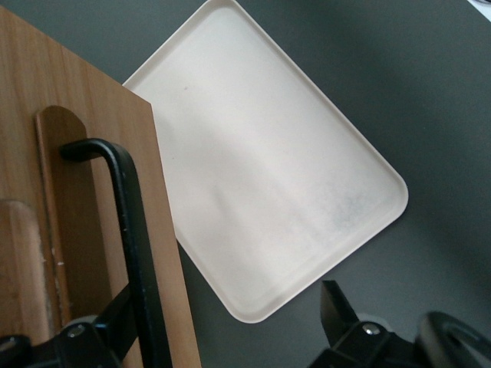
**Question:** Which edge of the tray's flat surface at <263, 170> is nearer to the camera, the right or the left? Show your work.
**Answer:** Normal (right, down, forward): [-0.24, -0.05, -0.97]
Result: right

